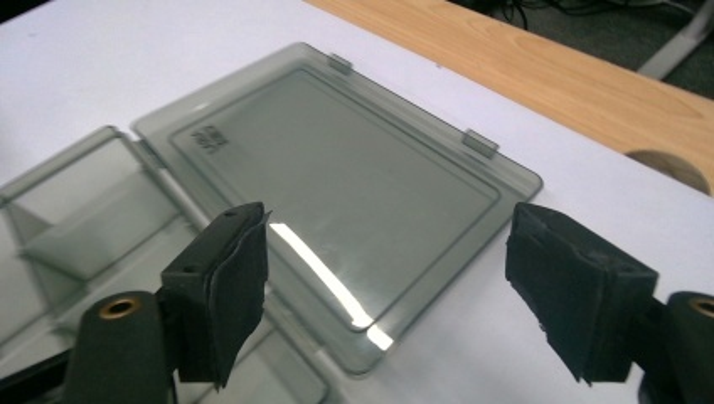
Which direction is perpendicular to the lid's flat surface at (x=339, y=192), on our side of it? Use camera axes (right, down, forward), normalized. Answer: x=-0.11, y=-0.54, z=-0.83
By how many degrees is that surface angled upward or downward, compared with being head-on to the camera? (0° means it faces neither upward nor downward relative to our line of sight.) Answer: up by 35 deg
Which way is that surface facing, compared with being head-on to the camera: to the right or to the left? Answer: left
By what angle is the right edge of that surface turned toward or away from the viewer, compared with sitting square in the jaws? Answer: toward by 7 deg
